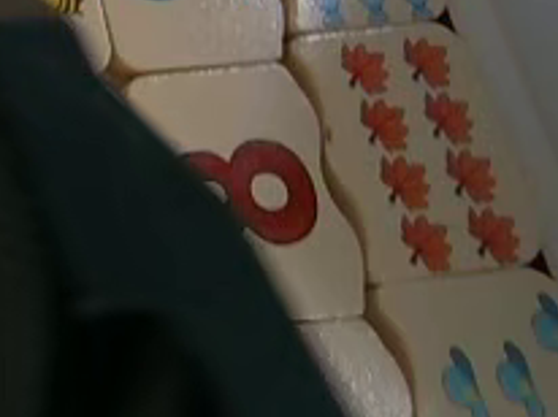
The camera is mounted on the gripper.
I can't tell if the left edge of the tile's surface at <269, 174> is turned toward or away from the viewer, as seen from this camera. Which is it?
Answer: toward
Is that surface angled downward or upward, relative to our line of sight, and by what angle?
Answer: up by 13 deg
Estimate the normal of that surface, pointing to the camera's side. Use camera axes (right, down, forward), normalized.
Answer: (0.51, -0.17, -0.85)
